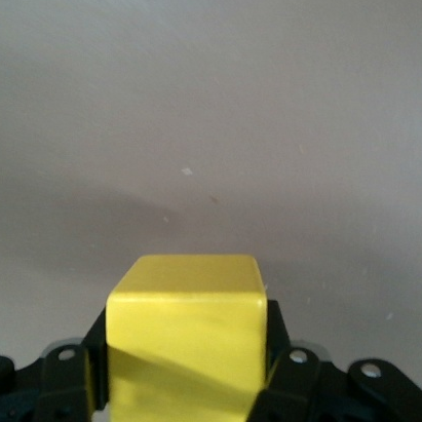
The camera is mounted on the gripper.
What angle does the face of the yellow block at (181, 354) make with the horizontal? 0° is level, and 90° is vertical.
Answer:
8°.
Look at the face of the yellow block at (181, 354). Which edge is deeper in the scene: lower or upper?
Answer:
Lower.
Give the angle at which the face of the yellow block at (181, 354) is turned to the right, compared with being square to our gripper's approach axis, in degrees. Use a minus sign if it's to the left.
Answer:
3
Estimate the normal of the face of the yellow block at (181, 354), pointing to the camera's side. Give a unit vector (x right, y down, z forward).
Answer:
(0.03, 0.15, -0.99)
